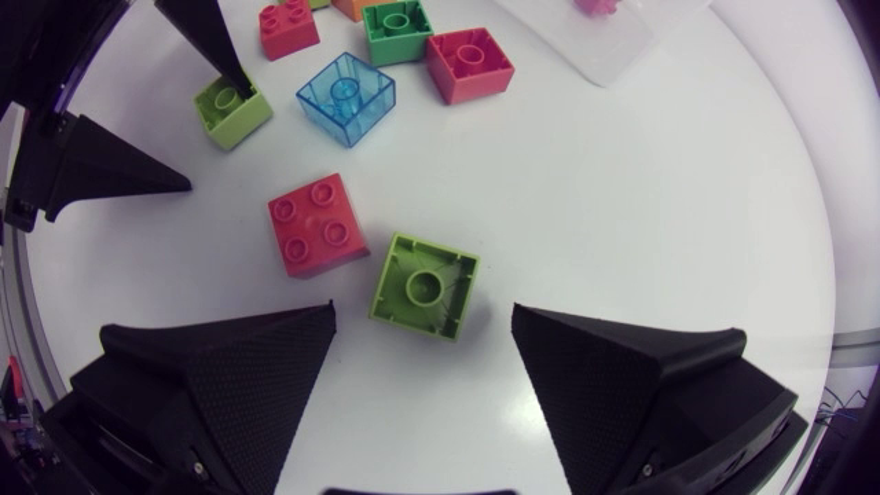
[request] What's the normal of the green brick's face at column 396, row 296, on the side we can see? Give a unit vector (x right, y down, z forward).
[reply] [0.17, -0.23, -0.96]
